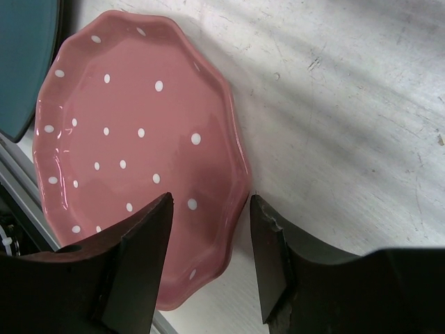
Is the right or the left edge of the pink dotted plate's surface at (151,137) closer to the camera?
the right edge
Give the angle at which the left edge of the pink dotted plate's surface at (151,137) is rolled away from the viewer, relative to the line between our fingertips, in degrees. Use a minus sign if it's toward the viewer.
27
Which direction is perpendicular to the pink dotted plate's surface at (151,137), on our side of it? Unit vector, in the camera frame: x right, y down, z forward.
x=-0.46, y=0.09, z=-0.88
